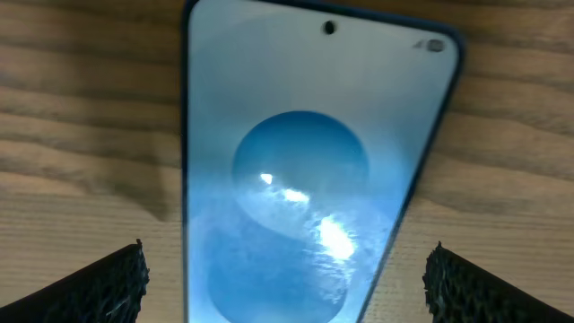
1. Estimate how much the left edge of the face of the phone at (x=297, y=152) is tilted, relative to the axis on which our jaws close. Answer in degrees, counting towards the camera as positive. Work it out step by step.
Normal (right, down, forward): (0.00, 0.41, -0.91)
Line between the fingertips: (1.00, 0.01, -0.01)
Result: 1
